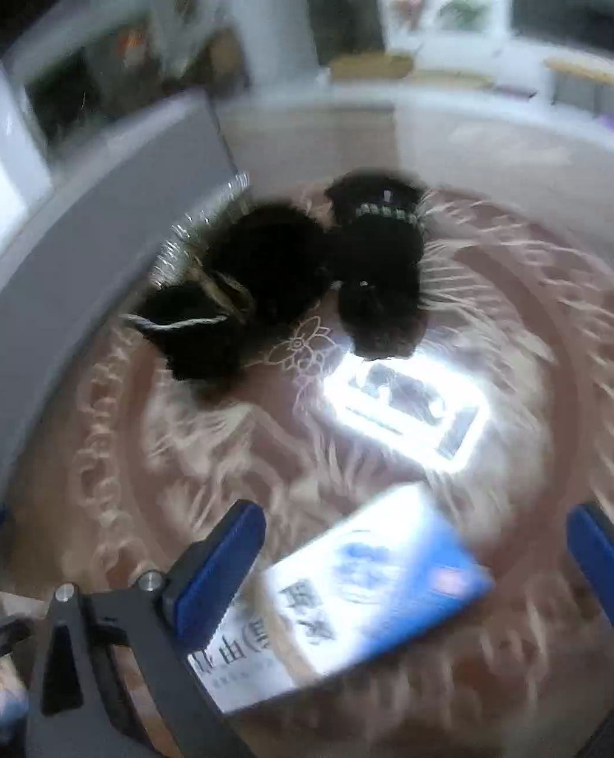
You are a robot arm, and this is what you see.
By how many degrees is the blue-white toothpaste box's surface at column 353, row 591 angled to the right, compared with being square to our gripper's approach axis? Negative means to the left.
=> -6
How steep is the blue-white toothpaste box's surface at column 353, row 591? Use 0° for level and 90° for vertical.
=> 3 deg
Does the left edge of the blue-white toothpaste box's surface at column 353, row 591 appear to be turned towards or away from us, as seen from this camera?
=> away
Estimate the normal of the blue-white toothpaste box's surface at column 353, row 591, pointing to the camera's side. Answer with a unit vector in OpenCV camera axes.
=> [-0.32, -0.53, -0.79]
